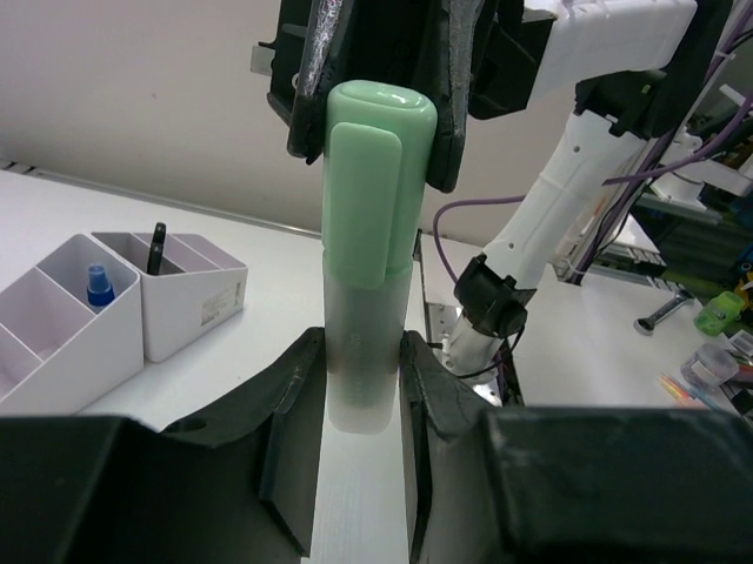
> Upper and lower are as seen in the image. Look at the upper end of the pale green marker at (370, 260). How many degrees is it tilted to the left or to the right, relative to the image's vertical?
To the right by 4 degrees
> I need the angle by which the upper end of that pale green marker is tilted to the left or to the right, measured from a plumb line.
To the left by 10 degrees
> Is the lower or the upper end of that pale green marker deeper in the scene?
The lower end
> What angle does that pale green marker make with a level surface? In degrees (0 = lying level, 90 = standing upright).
80 degrees
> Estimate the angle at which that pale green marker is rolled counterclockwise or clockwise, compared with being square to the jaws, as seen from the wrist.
Clockwise by 4 degrees
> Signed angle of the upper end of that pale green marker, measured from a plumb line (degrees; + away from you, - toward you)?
-3
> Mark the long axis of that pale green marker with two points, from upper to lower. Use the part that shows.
(382, 82) and (359, 432)
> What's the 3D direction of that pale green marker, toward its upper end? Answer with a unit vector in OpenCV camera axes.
(0.06, -0.76, -0.64)
